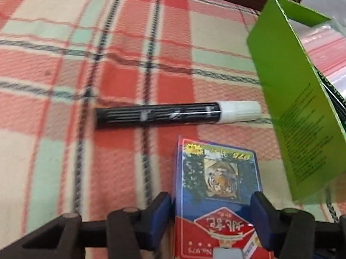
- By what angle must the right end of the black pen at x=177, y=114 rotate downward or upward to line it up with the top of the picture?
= turn it 2 degrees downward
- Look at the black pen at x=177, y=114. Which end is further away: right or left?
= the right end
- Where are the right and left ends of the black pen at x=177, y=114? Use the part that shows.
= x=261, y=111 and x=95, y=118
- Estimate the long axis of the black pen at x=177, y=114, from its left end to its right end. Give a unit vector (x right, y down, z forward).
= x=0.95, y=-0.06, z=0.30
